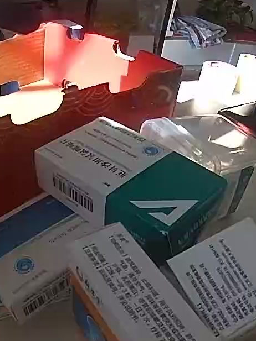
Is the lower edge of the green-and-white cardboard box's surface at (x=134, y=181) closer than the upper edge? yes
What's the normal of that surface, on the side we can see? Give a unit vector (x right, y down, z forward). x=0.03, y=-0.79, z=-0.62
